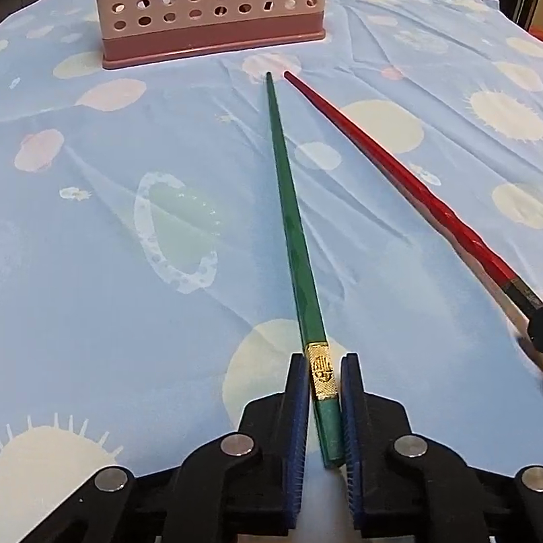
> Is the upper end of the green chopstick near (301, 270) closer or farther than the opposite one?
Farther
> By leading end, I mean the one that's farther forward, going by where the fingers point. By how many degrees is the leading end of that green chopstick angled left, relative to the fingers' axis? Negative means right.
13
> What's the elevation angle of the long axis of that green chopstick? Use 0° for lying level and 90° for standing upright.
1 degree
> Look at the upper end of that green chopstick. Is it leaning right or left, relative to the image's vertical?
Left
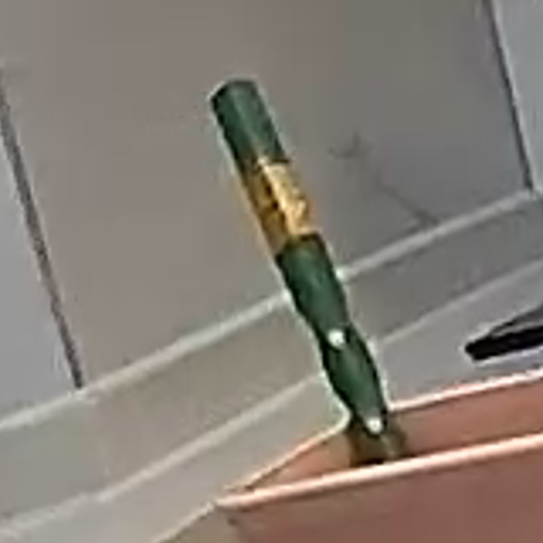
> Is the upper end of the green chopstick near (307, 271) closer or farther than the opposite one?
Farther
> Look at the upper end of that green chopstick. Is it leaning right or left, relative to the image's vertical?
Left
